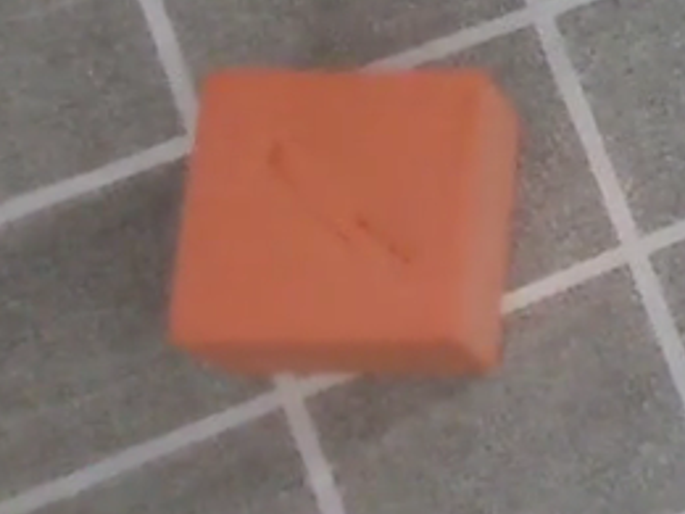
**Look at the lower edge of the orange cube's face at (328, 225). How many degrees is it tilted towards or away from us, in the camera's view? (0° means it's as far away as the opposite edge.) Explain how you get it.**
Normal (right, down, forward): x=-0.18, y=-0.15, z=-0.97
Result: 10 degrees towards.

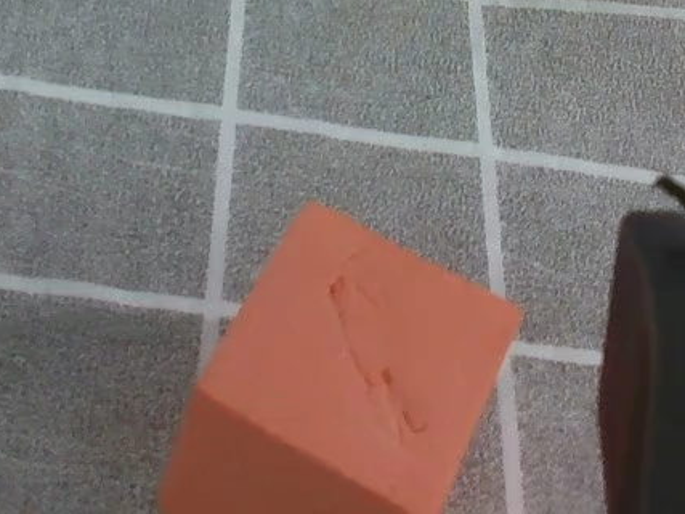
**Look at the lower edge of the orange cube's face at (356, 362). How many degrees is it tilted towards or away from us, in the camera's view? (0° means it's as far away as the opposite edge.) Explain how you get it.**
Normal (right, down, forward): x=0.23, y=-0.54, z=-0.81
Result: 30 degrees towards.

